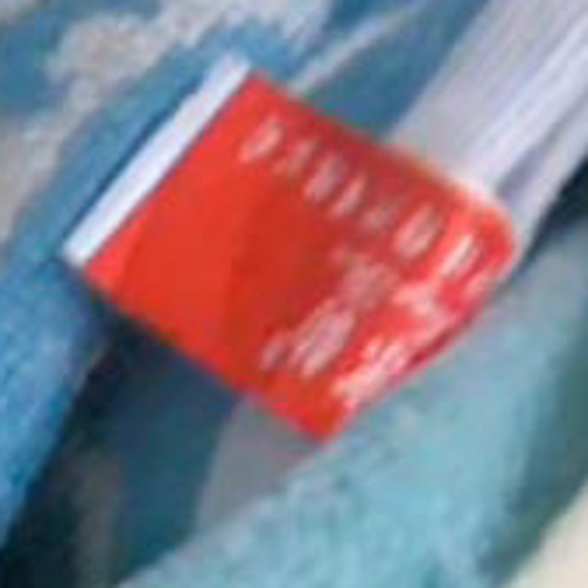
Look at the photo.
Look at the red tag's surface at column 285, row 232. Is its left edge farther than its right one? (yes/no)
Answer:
Yes
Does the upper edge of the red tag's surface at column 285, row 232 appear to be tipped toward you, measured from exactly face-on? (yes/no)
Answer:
No
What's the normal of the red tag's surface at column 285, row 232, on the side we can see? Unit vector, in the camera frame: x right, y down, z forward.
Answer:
x=-0.32, y=-0.55, z=-0.78
